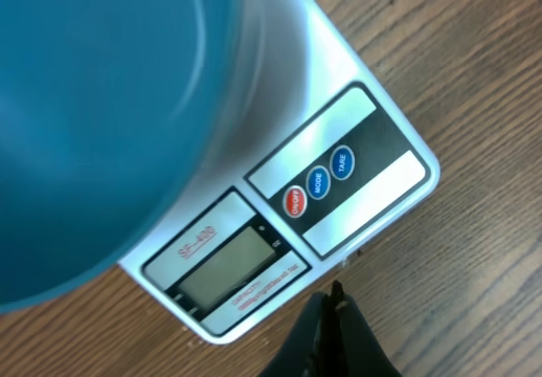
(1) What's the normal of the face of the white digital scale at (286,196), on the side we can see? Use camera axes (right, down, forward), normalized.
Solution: (-0.18, 0.26, -0.95)
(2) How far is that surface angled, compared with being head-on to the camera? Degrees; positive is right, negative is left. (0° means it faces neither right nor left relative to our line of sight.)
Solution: -8
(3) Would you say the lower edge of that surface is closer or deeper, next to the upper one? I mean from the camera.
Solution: Deeper
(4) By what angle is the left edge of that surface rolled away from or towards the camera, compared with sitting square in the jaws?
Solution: 0 degrees
